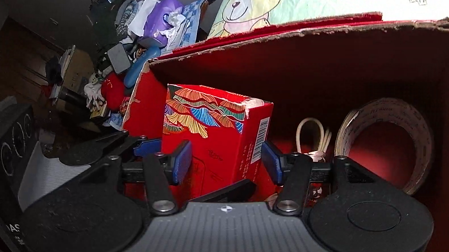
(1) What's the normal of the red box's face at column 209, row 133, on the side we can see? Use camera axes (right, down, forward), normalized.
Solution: x=-0.62, y=0.08, z=-0.78
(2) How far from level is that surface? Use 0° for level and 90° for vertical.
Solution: 21 deg
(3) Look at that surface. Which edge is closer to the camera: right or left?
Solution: The right edge
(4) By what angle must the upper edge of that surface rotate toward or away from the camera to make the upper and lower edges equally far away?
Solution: Turn it away from the camera by 8 deg
